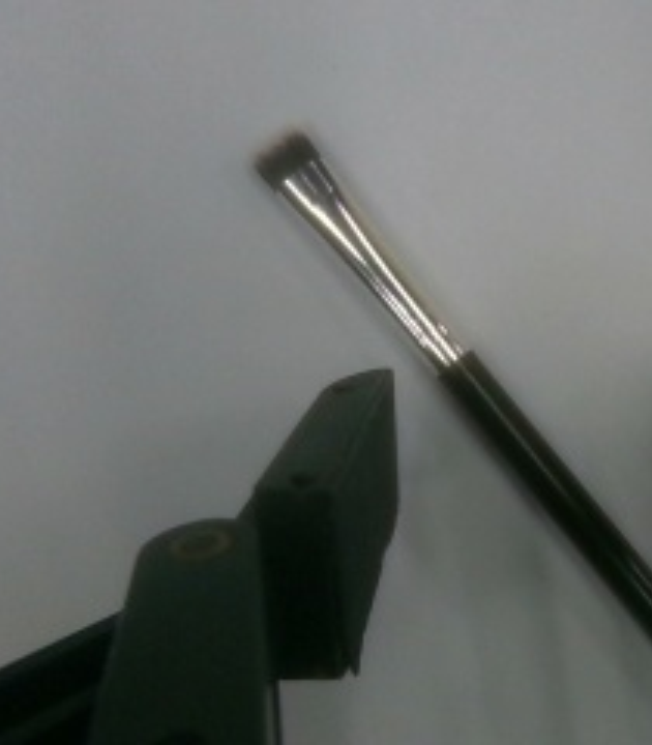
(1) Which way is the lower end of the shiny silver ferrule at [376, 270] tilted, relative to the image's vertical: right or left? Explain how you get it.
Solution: Ends: lower [453, 363]; upper [292, 169]
Result: Right
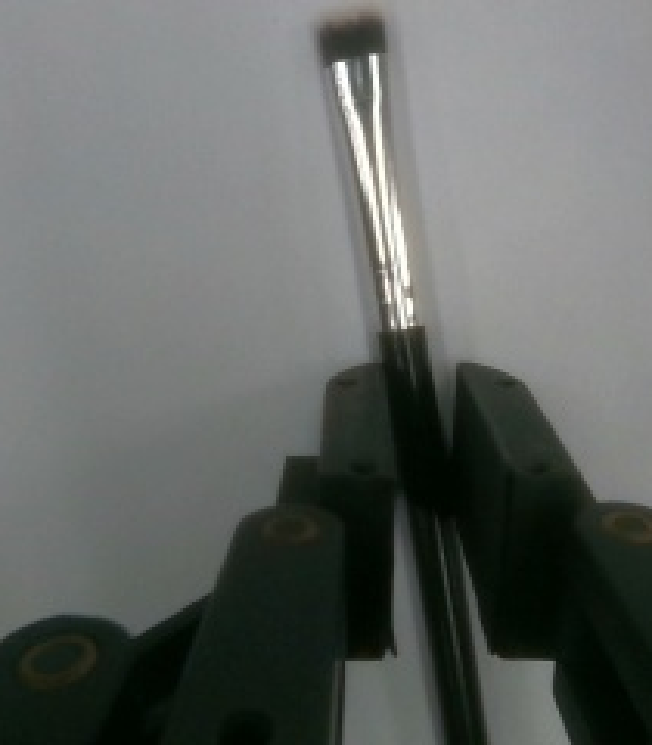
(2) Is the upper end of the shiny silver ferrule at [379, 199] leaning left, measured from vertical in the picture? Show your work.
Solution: Ends: upper [354, 57]; lower [402, 329]
Result: Yes
